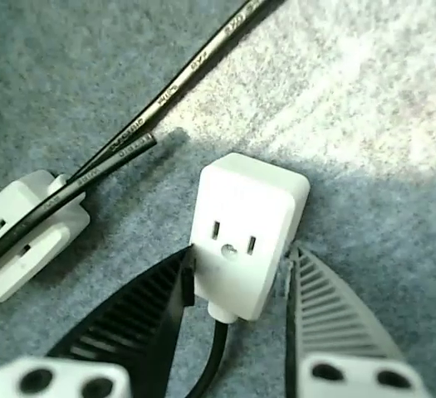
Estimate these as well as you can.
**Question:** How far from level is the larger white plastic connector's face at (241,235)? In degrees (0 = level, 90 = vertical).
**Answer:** 8 deg.

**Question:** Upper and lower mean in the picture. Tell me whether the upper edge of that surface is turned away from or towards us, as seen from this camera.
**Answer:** Towards.

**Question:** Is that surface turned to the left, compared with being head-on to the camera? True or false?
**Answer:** True.

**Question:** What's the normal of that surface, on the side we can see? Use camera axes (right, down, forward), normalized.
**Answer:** [-0.35, 0.36, -0.86]

